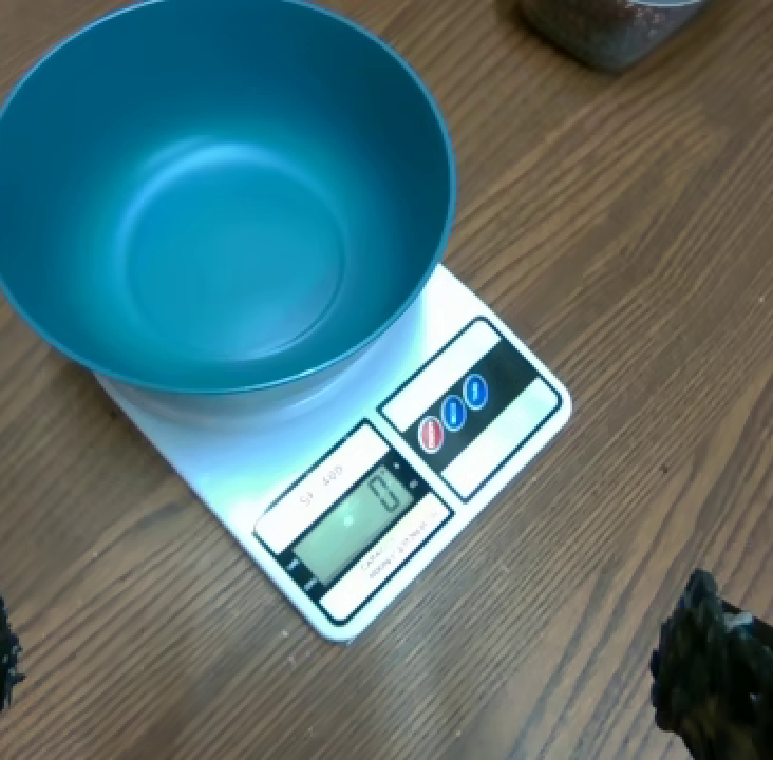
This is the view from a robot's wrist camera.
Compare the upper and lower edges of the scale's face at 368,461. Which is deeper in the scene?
Upper.
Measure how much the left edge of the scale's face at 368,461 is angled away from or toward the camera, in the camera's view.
Toward by 8°.
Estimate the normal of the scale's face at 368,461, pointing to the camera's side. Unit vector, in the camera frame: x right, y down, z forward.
(0.16, -0.27, -0.95)
